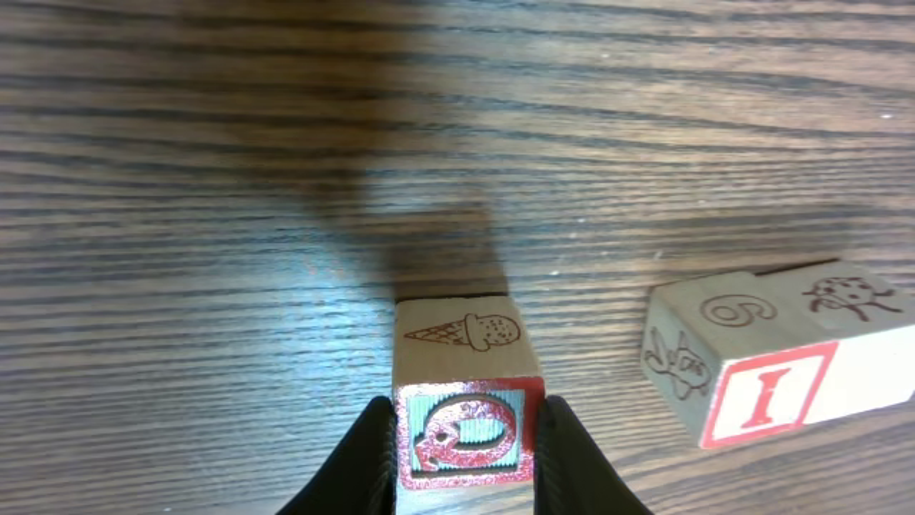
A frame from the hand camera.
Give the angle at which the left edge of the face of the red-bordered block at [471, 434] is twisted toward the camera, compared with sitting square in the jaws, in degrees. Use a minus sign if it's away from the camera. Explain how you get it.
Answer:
Normal (right, down, forward): [0.11, 0.27, -0.96]
Line between the fingertips: [1.00, 0.01, 0.00]
Result: 6
